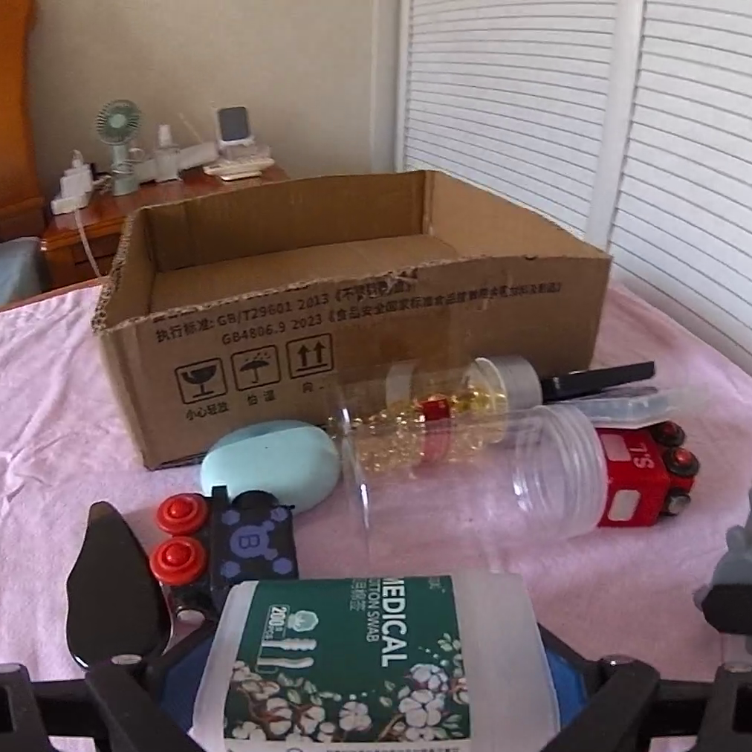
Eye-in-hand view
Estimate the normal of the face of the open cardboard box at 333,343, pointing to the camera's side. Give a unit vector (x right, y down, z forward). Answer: (0.34, 0.50, -0.80)
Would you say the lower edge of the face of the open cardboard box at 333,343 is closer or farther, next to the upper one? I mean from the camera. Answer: farther
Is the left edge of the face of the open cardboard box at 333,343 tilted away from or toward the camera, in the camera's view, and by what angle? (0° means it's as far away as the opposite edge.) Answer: 18 deg toward
